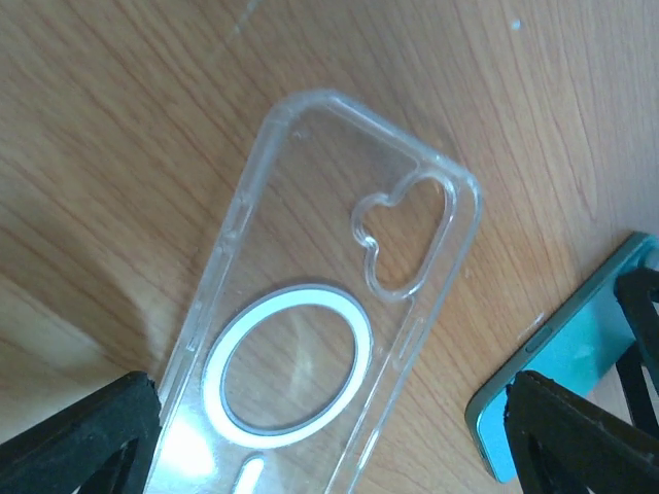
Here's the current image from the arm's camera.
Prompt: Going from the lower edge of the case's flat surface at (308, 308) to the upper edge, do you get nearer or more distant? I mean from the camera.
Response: nearer

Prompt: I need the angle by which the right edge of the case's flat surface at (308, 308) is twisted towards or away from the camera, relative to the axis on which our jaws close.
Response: away from the camera by 30 degrees

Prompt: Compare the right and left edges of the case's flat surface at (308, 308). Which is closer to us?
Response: the left edge

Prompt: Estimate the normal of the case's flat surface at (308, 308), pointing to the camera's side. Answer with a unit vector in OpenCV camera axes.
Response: (0.50, 0.29, -0.82)

